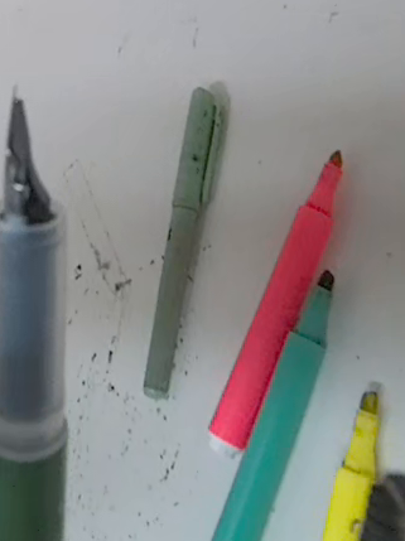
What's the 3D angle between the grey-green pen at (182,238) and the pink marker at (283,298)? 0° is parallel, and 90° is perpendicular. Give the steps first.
Ends: lower (152,396); upper (210,88)
Axis, upper to lower (right, down, forward): x=-0.20, y=0.97, z=-0.14
Other ends: upper (342,154); lower (221,449)
Other axis, lower to upper: x=0.43, y=-0.90, z=0.02
Result: 15°.

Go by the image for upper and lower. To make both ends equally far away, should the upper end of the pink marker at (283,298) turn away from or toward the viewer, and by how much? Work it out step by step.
Ends: upper (342,154); lower (221,449)
Axis, lower to upper (right, down, forward): x=0.43, y=-0.90, z=0.02
Result: Turn it toward the viewer by 2°.

